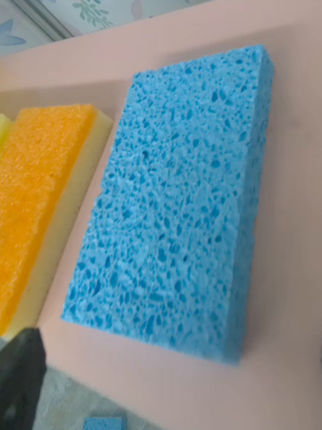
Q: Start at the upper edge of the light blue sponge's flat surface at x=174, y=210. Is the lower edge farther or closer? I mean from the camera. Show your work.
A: Normal (right, down, forward): x=-0.53, y=-0.33, z=-0.78
Result: closer
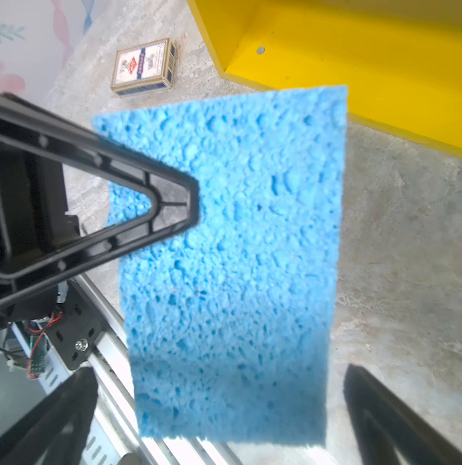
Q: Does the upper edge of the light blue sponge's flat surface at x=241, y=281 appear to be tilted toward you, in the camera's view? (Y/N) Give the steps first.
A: Normal (right, down, forward): x=-0.06, y=0.22, z=-0.97
Result: Y
